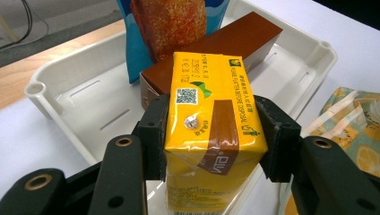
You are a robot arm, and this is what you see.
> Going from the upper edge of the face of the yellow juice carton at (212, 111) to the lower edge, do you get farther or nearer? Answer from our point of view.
nearer
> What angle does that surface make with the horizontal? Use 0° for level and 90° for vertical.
8°
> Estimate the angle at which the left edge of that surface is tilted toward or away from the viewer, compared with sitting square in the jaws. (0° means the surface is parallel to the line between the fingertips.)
toward the viewer by 4°
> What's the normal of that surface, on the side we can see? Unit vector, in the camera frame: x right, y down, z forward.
[0.06, -0.66, -0.75]
